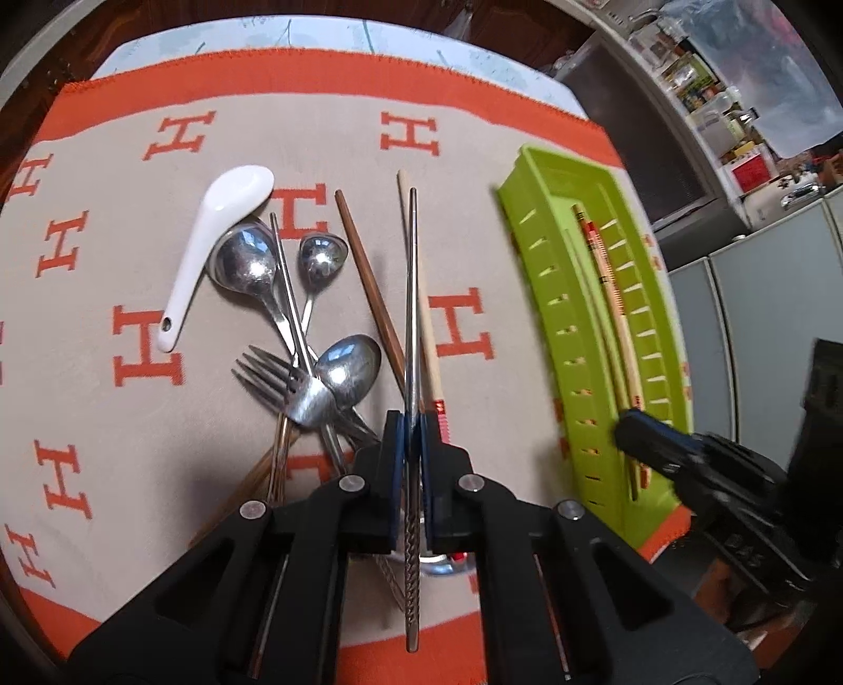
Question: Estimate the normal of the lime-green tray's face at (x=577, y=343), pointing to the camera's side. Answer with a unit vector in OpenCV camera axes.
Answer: (-0.93, 0.19, -0.32)

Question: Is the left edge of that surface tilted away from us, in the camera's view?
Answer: Yep.

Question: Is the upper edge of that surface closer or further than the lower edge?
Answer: Closer.

